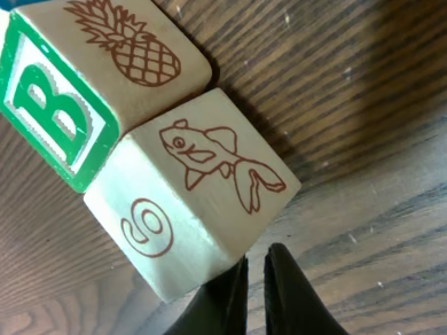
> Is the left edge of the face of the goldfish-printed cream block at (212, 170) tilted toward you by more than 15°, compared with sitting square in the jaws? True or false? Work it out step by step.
Normal (right, down, forward): [0.49, -0.41, -0.77]
Line between the fingertips: [1.00, 0.01, -0.08]
Result: true
